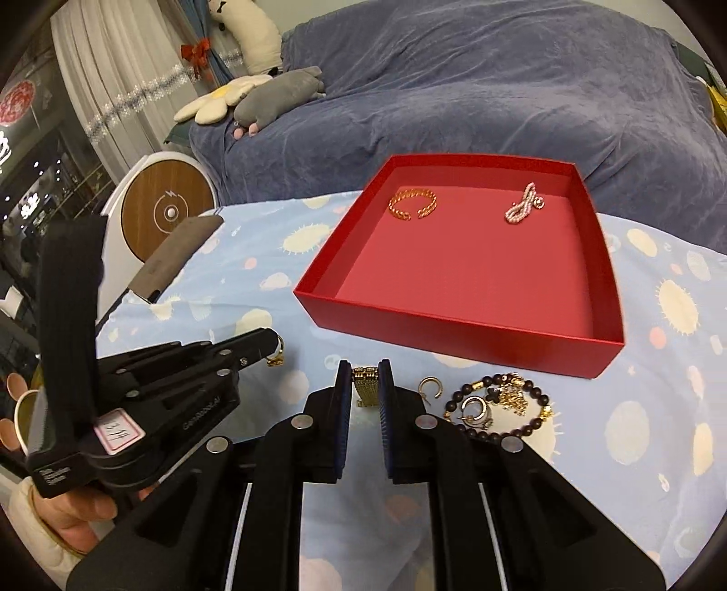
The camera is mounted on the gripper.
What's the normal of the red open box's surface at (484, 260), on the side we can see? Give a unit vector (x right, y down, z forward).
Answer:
(-0.29, -0.61, -0.74)
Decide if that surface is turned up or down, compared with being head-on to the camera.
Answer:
up
